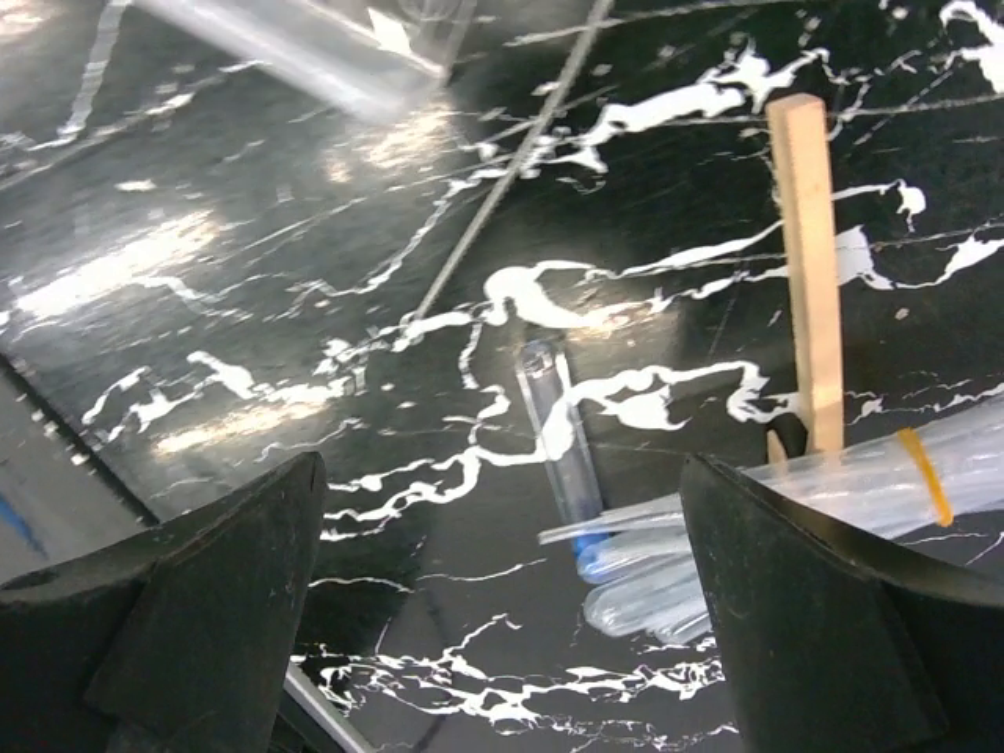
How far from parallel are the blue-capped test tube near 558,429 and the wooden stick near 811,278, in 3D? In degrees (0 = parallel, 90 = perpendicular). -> 2°.
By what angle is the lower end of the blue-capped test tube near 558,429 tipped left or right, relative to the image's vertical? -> 17° right.
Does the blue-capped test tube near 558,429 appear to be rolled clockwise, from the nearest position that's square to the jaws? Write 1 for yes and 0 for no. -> 0
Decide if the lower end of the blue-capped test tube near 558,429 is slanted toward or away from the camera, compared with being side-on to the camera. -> Away from the camera.
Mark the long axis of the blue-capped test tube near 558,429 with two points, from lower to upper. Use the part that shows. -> 587,520 and 530,340
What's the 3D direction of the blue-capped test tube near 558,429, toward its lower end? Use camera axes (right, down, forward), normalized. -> x=0.29, y=0.82, z=0.49
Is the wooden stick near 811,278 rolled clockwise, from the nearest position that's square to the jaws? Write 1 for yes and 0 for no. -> 0
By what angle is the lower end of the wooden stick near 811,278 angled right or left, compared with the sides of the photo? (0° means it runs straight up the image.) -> 5° right.
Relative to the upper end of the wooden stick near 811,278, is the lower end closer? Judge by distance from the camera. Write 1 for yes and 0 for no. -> 0
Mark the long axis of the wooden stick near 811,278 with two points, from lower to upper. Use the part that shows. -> 826,451 and 795,95
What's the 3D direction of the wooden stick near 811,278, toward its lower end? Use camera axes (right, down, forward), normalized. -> x=0.32, y=0.83, z=0.46
